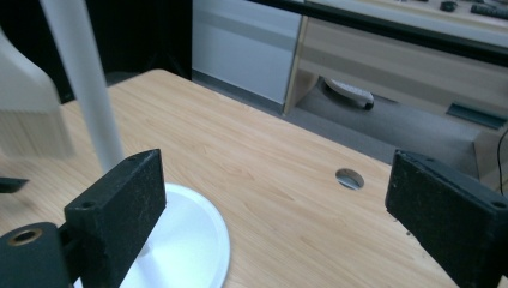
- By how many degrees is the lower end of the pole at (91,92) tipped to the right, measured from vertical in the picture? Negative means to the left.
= 18
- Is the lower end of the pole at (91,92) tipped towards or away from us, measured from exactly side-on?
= Away from us.
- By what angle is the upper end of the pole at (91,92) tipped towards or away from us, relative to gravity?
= 1 deg away from us.
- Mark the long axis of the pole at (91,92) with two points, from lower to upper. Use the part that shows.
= (116,169) and (61,0)
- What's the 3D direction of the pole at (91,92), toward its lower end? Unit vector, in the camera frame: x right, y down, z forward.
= x=-0.10, y=0.77, z=0.63
